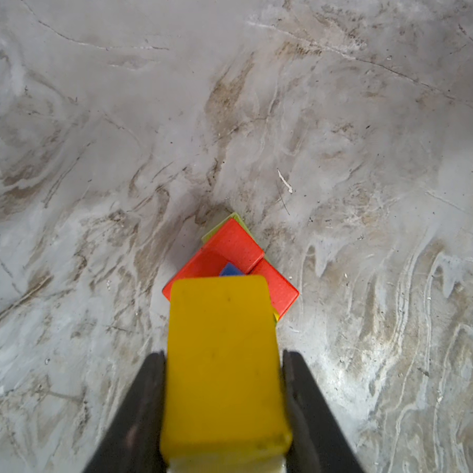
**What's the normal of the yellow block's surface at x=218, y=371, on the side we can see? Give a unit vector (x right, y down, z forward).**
x=0.00, y=-0.66, z=-0.75

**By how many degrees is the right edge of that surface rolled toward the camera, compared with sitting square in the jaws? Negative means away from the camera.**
1

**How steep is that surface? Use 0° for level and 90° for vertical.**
45°

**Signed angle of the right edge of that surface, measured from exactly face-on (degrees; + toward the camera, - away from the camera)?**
2

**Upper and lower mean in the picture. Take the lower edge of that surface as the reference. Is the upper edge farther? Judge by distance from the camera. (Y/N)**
Y

